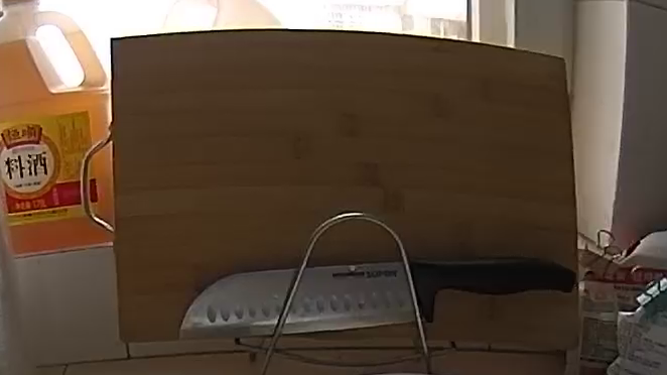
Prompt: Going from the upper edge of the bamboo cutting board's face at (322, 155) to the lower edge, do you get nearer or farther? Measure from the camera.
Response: nearer

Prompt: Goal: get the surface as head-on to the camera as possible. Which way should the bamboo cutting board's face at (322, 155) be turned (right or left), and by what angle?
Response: turn it 6 deg left

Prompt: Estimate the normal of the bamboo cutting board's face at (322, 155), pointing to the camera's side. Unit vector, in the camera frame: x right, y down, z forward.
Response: (0.12, -0.20, -0.97)

